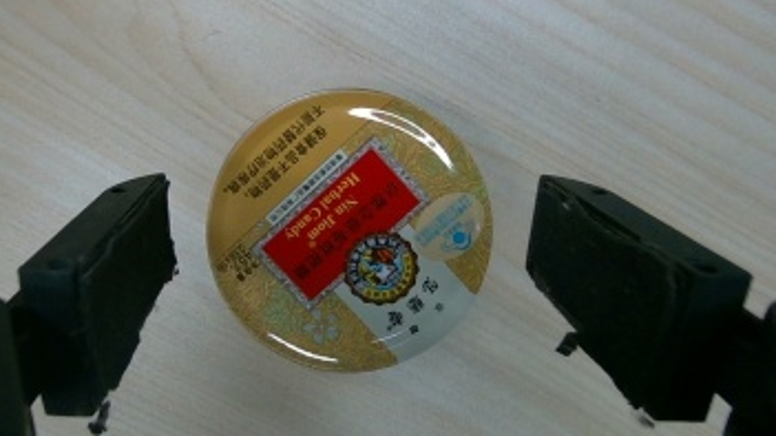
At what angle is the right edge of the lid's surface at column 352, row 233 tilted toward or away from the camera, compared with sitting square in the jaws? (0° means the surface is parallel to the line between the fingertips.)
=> 0°
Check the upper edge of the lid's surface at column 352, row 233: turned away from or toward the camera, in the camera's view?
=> toward
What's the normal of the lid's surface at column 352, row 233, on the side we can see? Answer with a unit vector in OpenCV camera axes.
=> [0.18, 0.16, -0.97]
